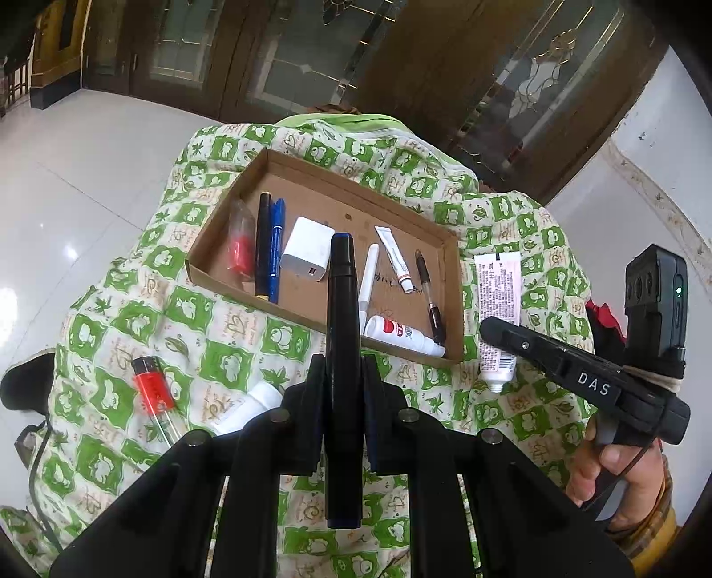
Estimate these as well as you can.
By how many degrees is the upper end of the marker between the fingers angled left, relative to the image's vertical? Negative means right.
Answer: 0
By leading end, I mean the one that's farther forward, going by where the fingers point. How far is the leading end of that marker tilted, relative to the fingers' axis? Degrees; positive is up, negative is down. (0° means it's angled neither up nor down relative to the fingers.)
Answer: 44
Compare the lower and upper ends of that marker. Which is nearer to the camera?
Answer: The lower end.
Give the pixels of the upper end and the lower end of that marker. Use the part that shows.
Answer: (342, 232) and (345, 528)
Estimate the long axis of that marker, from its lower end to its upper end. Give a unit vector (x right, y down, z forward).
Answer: x=-0.03, y=-0.85, z=0.52
